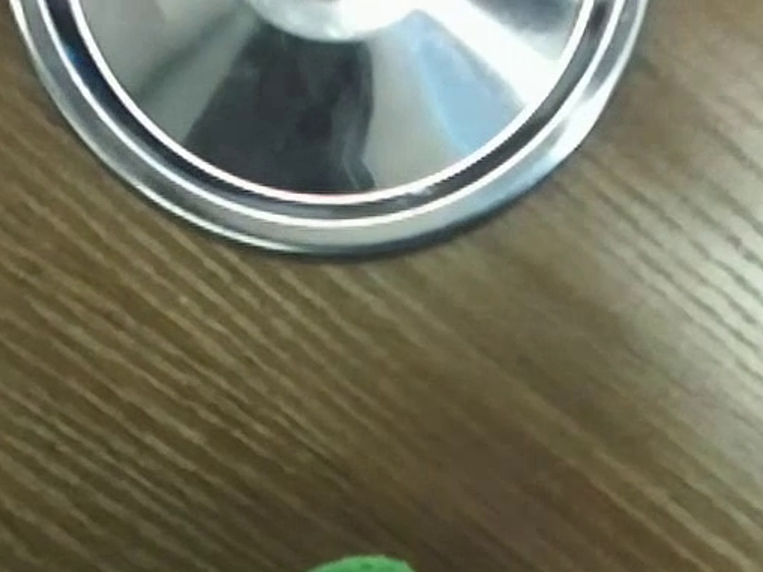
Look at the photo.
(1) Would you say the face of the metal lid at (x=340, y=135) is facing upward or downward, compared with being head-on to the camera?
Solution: up
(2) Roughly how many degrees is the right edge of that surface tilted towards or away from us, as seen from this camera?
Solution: towards by 5 degrees
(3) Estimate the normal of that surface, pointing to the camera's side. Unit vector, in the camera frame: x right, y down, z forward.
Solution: x=-0.05, y=-0.12, z=-0.99
